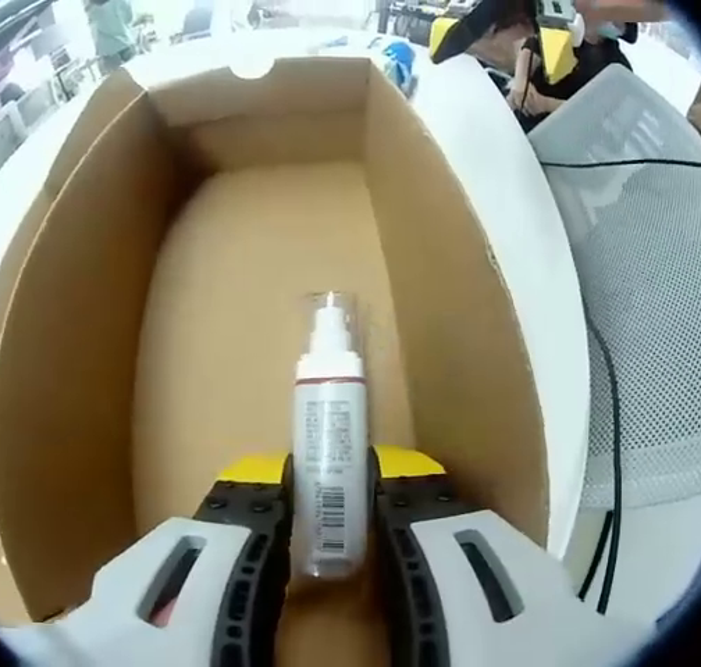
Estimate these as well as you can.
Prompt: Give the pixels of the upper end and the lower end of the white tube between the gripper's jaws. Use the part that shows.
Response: column 332, row 292 and column 329, row 578

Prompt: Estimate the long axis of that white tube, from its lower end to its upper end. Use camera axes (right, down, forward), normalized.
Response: x=-0.03, y=-0.86, z=0.50

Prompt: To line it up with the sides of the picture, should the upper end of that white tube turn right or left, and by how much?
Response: turn it left by 1°

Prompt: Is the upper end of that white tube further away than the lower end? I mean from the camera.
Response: yes

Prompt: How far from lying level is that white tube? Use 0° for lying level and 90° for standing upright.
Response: 9°

